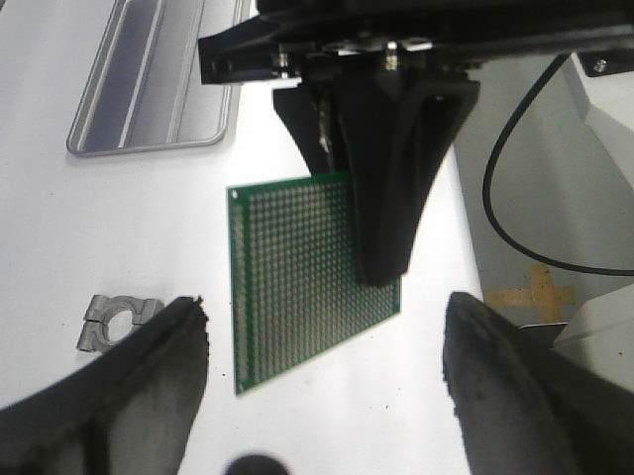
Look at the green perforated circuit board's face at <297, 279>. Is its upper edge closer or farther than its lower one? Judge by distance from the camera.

closer

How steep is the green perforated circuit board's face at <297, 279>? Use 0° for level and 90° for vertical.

66°

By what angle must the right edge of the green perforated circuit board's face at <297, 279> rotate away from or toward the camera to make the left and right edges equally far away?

turn it toward the camera by 43°

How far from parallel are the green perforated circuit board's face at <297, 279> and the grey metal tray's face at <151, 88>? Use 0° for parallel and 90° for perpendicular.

66°

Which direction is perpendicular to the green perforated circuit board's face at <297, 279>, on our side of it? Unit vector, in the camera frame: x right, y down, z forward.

[0.69, 0.18, -0.70]

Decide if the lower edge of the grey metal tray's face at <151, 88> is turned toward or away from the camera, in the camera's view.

toward

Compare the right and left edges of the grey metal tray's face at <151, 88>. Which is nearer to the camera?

right

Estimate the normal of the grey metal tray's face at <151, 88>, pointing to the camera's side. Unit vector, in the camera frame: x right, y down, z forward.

[-0.16, -0.47, -0.87]

